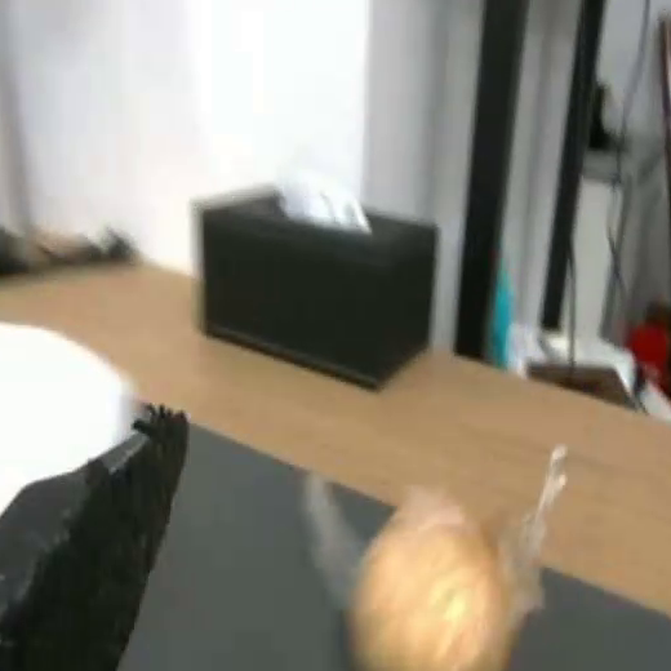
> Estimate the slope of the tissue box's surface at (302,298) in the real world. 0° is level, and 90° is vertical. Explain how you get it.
Normal (right, down, forward): [-0.49, 0.27, -0.83]
Up: [0.03, -0.95, -0.32]
Result: 90°
